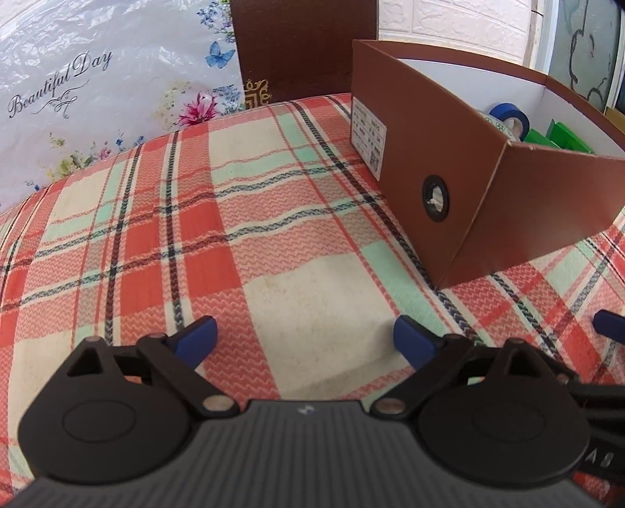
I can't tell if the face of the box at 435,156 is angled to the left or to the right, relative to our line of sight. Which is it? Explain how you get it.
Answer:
Normal (right, down, forward): x=-0.98, y=0.18, z=-0.12
Result: Left
